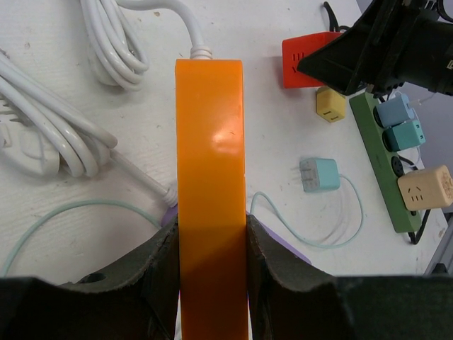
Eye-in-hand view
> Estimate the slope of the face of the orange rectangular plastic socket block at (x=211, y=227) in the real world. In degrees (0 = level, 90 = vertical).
34 degrees
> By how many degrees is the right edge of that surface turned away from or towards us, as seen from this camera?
away by 2 degrees
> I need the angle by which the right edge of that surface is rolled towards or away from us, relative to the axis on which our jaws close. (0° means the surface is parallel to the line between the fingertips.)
away by 5 degrees
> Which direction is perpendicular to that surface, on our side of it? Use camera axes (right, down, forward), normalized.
(0.08, 0.00, -1.00)
